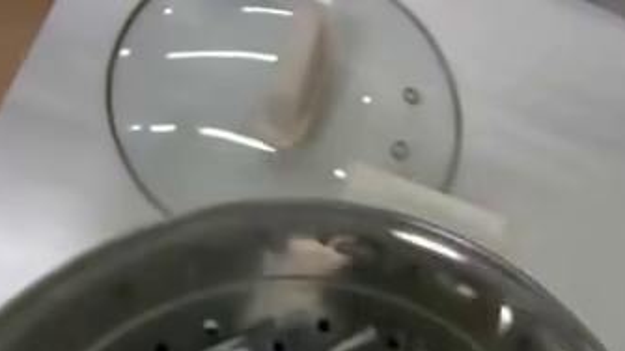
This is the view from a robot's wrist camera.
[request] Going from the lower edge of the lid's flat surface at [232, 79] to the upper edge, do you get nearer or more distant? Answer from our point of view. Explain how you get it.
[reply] Normal (right, down, forward): (0.11, -0.51, -0.85)
Result: more distant
